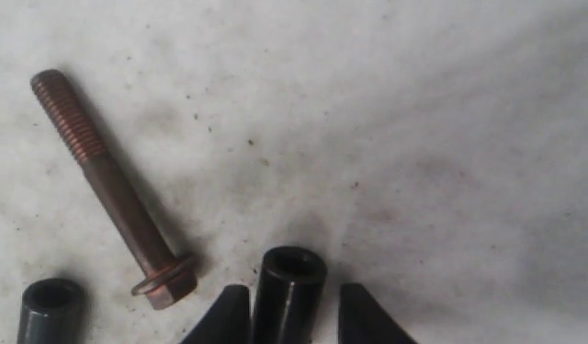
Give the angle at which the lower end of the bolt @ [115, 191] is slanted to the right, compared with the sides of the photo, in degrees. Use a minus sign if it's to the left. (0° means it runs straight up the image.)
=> 32
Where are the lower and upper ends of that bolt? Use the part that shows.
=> [181, 298] and [41, 72]
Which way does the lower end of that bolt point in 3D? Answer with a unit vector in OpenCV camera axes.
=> x=0.50, y=0.86, z=0.03
